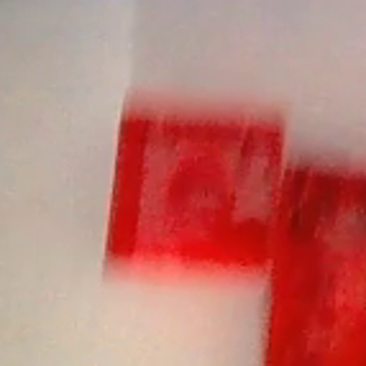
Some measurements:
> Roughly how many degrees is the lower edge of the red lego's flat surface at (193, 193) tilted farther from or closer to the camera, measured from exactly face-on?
Closer by 4 degrees.
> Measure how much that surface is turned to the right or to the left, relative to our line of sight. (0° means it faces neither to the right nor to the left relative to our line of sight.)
Left by 2 degrees.
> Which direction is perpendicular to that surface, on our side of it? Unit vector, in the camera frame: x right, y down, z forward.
[-0.04, -0.08, -1.00]
